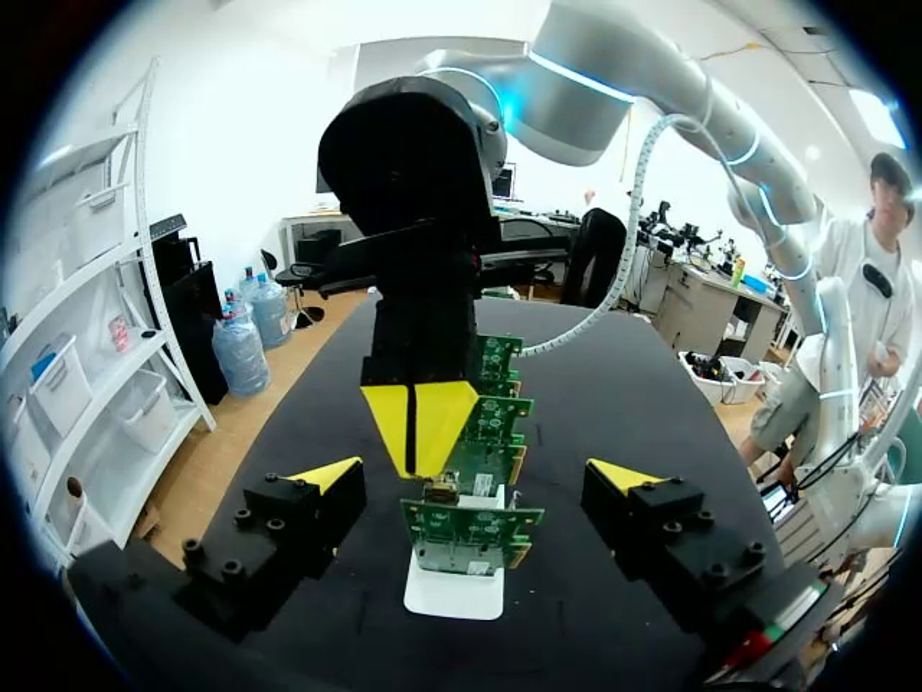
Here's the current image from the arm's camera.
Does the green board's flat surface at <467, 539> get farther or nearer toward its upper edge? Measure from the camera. Nearer.
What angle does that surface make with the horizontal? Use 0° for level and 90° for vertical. 89 deg.
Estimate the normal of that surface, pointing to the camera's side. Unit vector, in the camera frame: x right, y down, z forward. (-0.08, 0.51, -0.86)
